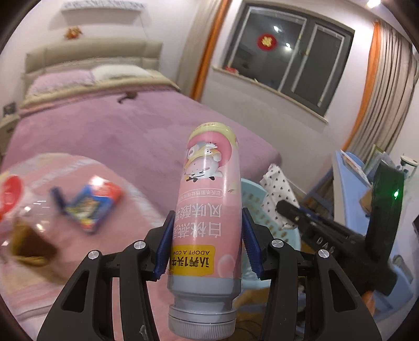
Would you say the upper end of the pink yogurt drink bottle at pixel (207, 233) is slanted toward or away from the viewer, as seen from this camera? Away
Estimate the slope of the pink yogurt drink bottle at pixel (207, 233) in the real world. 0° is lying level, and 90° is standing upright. 19°
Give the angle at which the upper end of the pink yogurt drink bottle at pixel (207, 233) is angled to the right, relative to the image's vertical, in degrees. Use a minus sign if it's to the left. 5
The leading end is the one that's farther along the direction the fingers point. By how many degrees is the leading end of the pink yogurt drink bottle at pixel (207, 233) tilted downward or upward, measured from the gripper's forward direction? 42° up
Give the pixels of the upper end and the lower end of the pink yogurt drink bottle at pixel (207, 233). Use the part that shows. (216, 122) and (198, 340)
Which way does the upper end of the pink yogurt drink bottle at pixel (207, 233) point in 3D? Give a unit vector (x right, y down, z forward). x=0.07, y=-0.82, z=0.56
